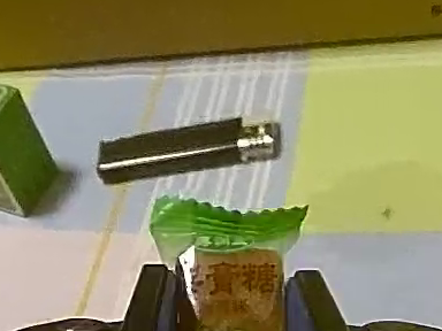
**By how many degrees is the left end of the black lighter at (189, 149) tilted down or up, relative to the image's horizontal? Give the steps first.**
Ends: left (96, 164); right (282, 134)
Result: down by 9°

